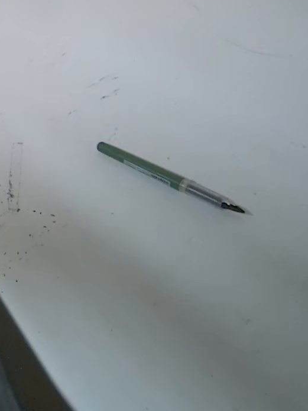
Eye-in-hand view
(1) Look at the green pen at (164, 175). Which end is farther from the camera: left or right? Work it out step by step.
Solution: Ends: right (247, 213); left (97, 144)
Axis, left to right (right, down, forward): [0.86, 0.42, -0.30]
Result: left
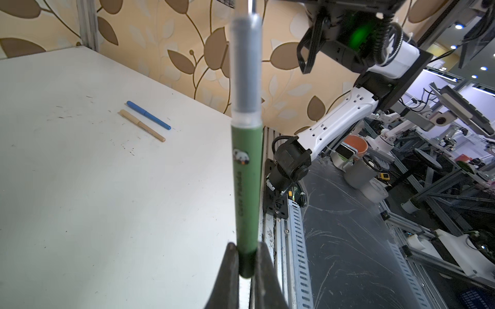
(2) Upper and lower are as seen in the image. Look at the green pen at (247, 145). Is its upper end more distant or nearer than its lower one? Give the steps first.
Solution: Ends: upper (244, 2); lower (249, 277)
Axis, lower to upper (right, down, forward): [-0.02, -0.92, -0.39]
Result: nearer
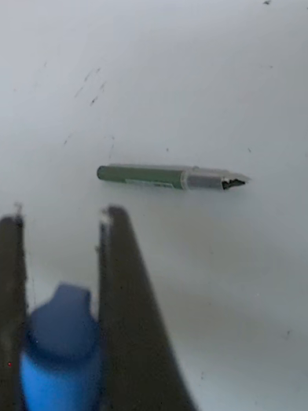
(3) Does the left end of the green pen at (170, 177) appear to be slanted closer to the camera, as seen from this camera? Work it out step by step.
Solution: Ends: left (96, 172); right (247, 181)
Axis, right to left (right, down, forward): [-0.82, -0.04, 0.57]
Result: no
